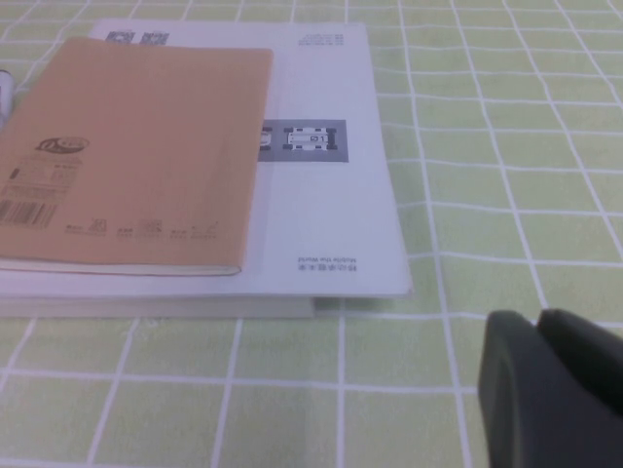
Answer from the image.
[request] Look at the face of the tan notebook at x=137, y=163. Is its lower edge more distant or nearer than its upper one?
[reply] nearer
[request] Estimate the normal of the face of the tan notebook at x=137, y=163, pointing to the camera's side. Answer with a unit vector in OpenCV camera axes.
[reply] [0.05, -0.72, -0.69]
